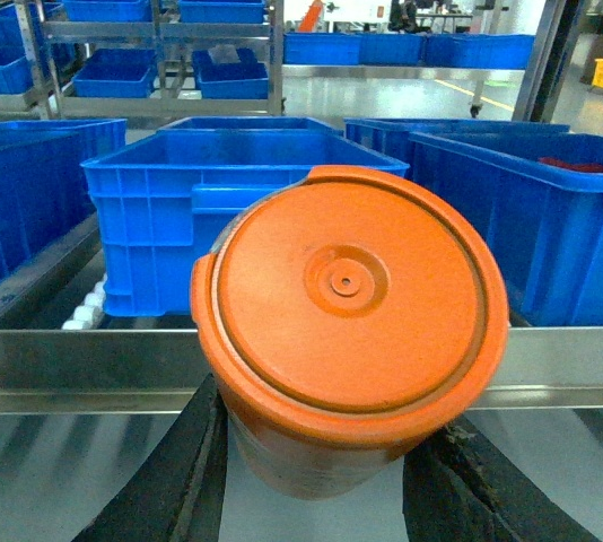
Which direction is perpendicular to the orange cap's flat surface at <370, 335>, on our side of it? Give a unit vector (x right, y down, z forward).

(0.11, -0.37, -0.92)

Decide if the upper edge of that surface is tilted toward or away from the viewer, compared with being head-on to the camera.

away from the viewer

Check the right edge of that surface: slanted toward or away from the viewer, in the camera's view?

away from the viewer

